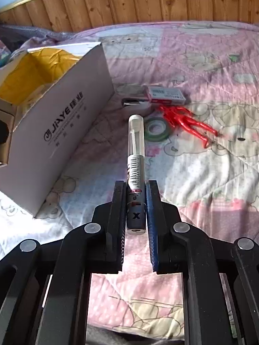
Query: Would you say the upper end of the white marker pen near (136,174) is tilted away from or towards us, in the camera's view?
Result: away from us
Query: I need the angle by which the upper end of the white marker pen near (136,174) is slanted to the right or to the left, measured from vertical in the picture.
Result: 0°
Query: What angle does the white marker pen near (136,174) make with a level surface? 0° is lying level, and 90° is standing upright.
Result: 1°
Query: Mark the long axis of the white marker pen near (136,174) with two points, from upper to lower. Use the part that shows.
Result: (136,115) and (137,234)
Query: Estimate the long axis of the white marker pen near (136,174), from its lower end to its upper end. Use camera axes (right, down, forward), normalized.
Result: (0.02, -0.84, 0.54)
